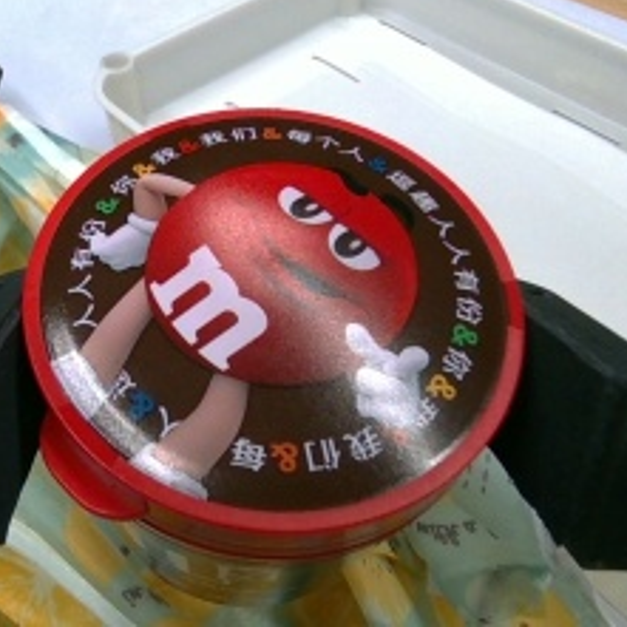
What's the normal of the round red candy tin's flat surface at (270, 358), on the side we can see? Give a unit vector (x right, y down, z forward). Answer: [0.15, -0.48, -0.86]
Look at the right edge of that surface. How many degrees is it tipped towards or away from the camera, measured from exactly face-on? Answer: 6° away
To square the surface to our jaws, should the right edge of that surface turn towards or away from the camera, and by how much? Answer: turn it 1° away from the camera
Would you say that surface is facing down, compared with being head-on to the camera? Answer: no
